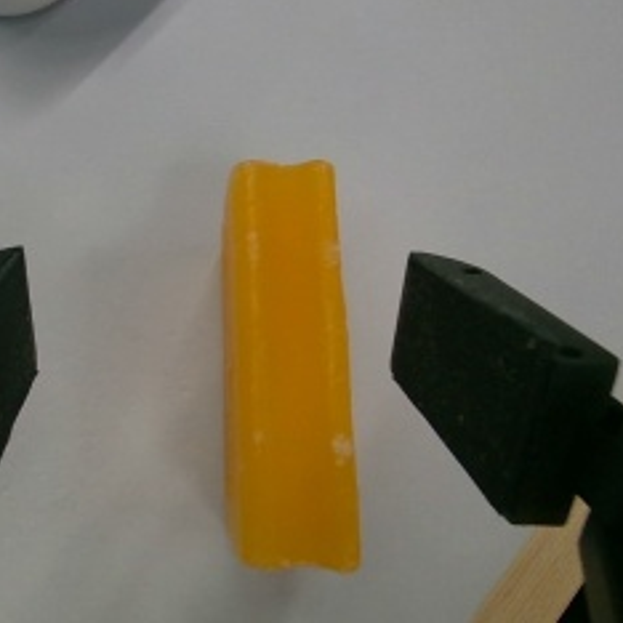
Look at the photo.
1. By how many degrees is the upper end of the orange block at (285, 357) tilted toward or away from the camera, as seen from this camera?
Away by 8 degrees.
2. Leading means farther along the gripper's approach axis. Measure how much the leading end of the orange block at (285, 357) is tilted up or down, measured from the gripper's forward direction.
Up by 60 degrees.
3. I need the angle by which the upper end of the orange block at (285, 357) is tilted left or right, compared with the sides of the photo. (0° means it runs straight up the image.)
Left by 3 degrees.
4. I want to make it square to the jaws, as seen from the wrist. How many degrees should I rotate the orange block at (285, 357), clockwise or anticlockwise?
Turn it clockwise by 1 degree.
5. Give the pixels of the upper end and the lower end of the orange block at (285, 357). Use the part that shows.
(273, 158) and (297, 569)
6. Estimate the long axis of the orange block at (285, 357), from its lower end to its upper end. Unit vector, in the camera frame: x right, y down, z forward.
x=-0.06, y=-0.98, z=0.19
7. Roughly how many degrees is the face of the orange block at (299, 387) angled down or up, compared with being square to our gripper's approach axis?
Up by 30 degrees.
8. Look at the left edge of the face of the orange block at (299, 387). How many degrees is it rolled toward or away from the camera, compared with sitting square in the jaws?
Away by 4 degrees.
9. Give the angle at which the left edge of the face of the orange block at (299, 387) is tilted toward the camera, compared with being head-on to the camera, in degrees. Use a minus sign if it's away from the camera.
8
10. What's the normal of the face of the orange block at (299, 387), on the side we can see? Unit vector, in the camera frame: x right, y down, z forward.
x=0.15, y=-0.20, z=-0.97
